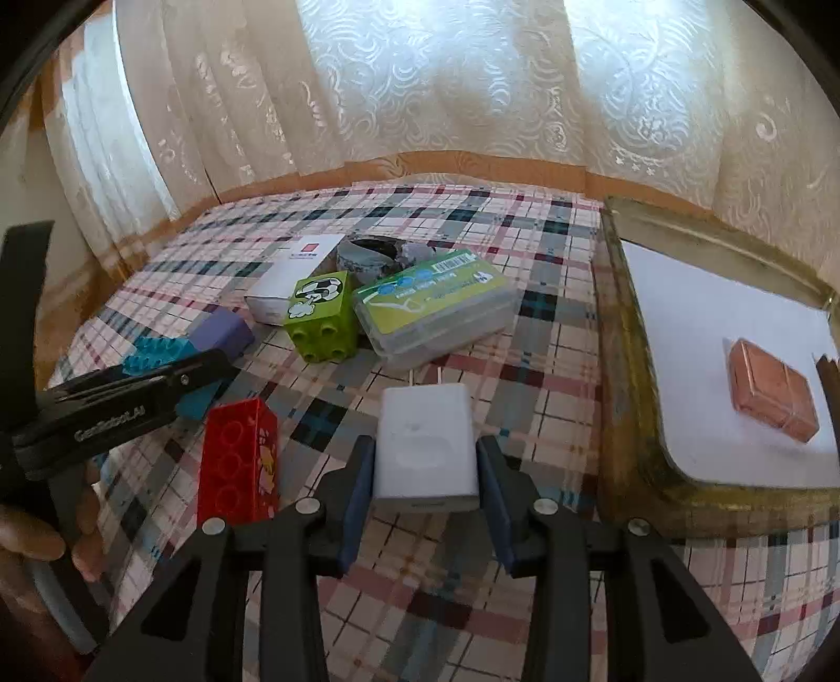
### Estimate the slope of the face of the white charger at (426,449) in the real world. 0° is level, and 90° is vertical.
4 degrees

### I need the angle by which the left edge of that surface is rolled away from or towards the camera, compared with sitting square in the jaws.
away from the camera by 5 degrees

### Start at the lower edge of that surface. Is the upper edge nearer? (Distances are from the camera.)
no

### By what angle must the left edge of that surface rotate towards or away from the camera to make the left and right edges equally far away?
turn it towards the camera by 4 degrees

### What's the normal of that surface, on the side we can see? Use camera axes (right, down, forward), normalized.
(-0.09, -0.72, -0.69)

